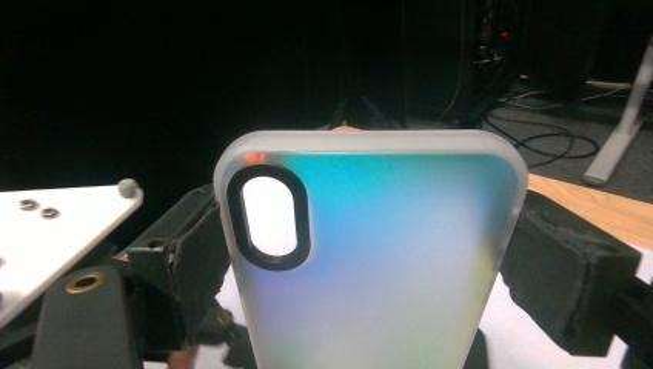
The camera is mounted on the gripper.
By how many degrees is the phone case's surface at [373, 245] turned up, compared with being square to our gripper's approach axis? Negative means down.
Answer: -10
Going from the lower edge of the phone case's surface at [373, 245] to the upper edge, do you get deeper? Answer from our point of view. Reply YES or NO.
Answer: NO
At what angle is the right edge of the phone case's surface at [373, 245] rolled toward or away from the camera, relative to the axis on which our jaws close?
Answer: 2 degrees toward
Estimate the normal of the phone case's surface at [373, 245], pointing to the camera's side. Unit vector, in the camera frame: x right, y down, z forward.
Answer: (-0.03, 0.46, -0.89)
